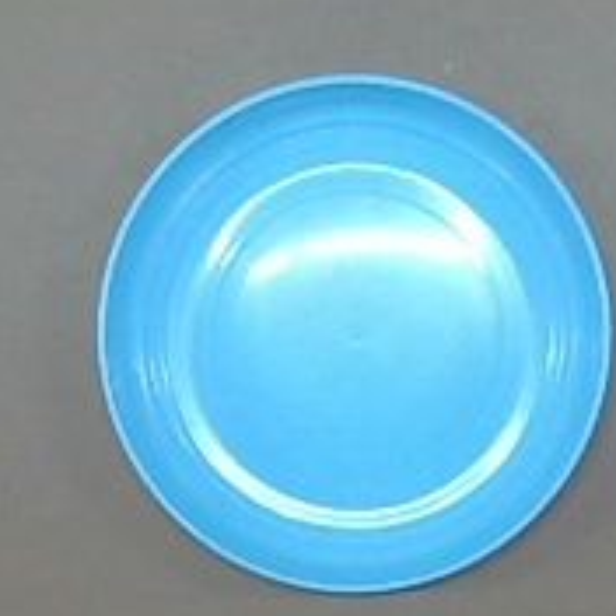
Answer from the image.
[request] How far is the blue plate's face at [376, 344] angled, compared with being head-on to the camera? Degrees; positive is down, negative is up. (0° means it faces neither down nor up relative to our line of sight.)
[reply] -1
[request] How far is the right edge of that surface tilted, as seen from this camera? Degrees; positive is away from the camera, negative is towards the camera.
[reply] -1
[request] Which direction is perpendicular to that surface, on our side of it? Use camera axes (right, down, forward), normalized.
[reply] x=-0.06, y=-0.04, z=-1.00
